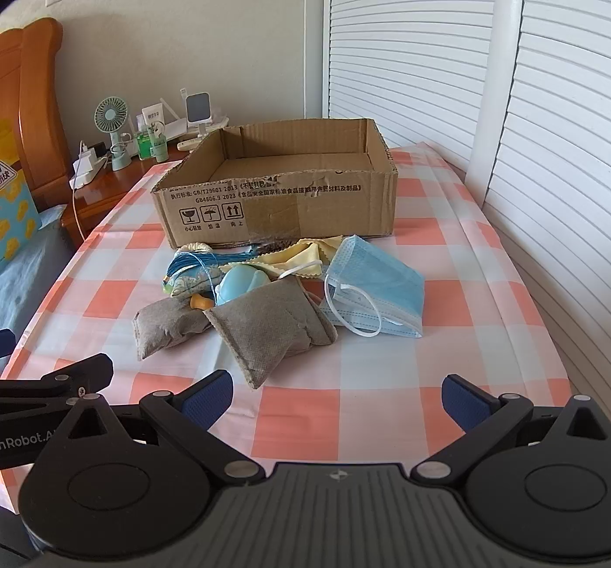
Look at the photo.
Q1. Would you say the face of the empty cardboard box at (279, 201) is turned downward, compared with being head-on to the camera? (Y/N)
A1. Y

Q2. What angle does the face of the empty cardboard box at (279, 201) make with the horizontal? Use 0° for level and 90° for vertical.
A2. 90 degrees

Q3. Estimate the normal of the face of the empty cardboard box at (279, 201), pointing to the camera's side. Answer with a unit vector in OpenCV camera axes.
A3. x=-0.03, y=0.68, z=-0.73

